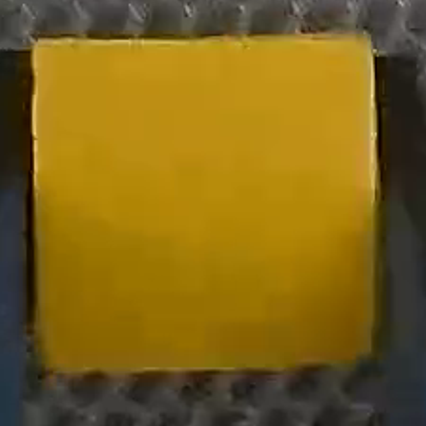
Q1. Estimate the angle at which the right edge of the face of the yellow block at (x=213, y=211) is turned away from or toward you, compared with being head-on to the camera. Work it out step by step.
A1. Normal (right, down, forward): (-0.01, 0.20, -0.98)
Result: 1° toward me

